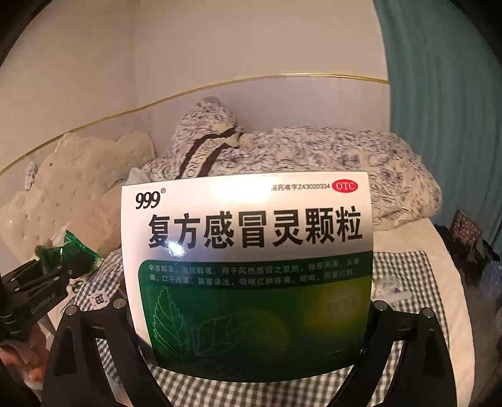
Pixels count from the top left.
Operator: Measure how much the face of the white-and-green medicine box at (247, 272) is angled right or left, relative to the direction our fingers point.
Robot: left by 4 degrees
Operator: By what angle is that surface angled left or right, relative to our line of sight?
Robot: left by 4 degrees
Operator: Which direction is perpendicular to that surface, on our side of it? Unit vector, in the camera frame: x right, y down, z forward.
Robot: [-0.05, -0.18, -0.98]
